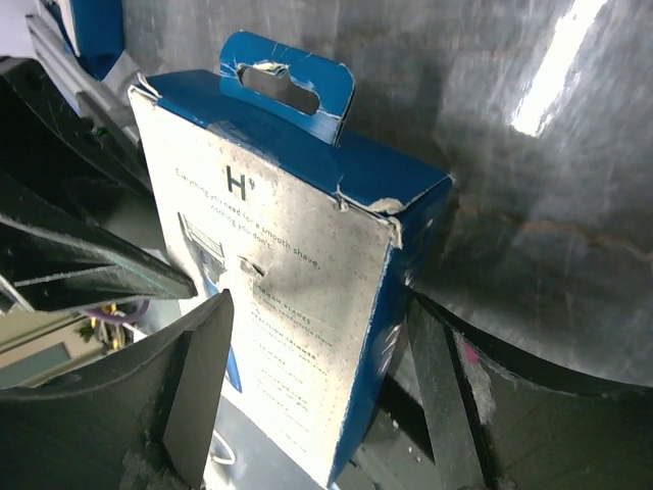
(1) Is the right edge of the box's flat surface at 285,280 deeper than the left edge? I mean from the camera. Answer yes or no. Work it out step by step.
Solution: Normal (right, down, forward): (-0.61, 0.47, -0.64)
Result: No.
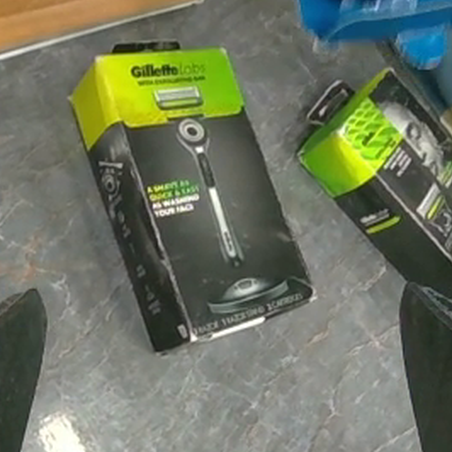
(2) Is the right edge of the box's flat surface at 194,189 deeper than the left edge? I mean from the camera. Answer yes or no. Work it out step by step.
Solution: Normal (right, down, forward): (0.49, -0.30, -0.82)
Result: Yes.
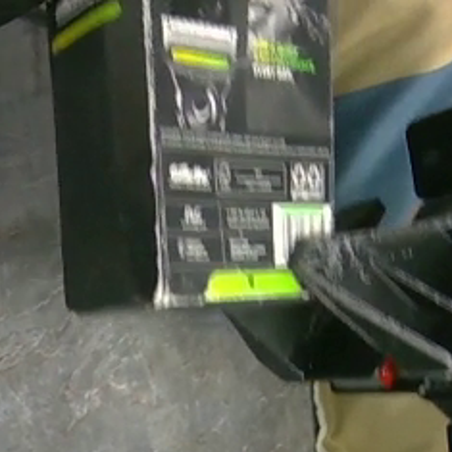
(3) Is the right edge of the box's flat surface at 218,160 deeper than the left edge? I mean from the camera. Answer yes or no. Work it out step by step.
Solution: Normal (right, down, forward): (0.73, -0.13, -0.68)
Result: Yes.
